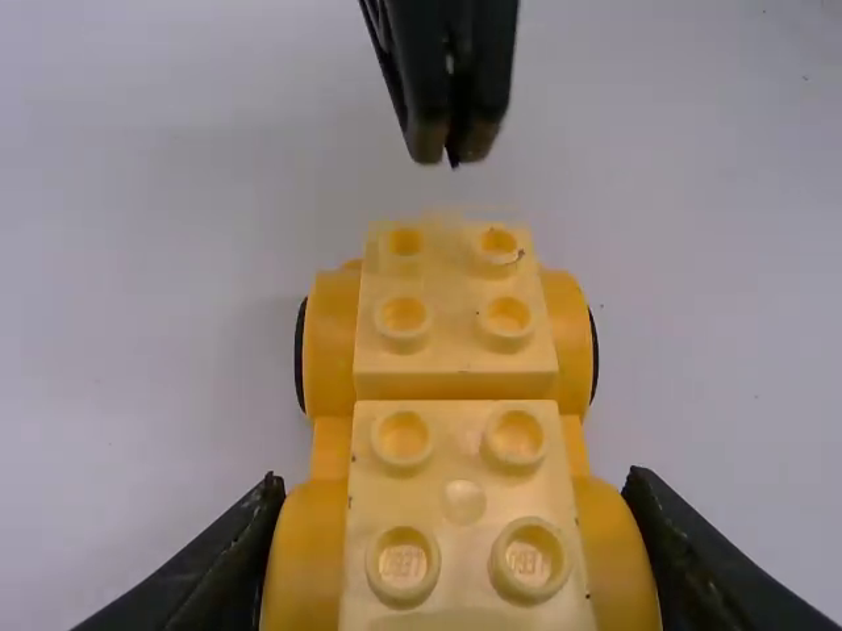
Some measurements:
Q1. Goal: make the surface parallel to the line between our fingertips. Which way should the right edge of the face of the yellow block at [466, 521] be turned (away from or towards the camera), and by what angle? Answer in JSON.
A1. {"turn": "towards", "degrees": 4}

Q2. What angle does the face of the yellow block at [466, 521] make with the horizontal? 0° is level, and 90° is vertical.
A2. 2°

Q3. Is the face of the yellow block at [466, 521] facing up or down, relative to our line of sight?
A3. Up

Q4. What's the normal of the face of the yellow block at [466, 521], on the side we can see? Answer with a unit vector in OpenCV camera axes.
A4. x=0.05, y=-0.58, z=-0.81

